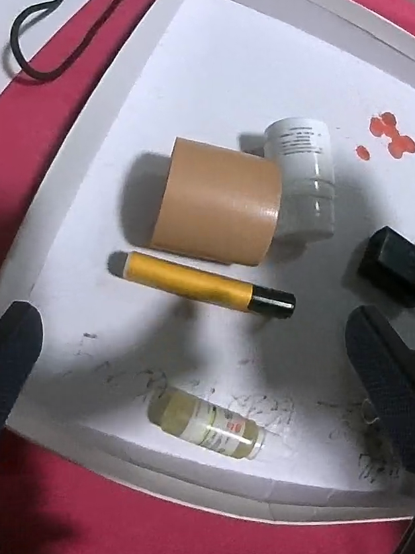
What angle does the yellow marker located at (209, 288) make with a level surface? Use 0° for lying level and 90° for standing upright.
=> 2 deg
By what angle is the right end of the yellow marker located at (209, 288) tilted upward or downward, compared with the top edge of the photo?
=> down by 15 deg
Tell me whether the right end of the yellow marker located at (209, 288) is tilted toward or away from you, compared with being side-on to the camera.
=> away
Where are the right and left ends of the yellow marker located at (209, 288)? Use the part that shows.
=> (294, 310) and (124, 263)
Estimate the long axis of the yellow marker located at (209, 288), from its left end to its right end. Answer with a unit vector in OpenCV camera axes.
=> x=0.96, y=0.27, z=0.12
